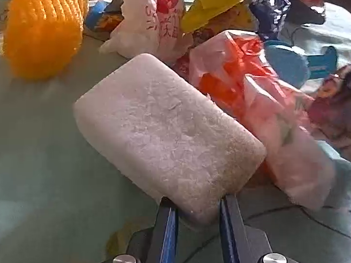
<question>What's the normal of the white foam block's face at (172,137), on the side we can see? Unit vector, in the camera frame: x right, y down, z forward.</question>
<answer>(0.12, -0.43, -0.89)</answer>
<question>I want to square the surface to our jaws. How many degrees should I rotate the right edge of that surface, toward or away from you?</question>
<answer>Turn it 10 deg toward me</answer>
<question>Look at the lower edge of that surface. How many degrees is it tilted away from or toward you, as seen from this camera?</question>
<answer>25 deg toward</answer>
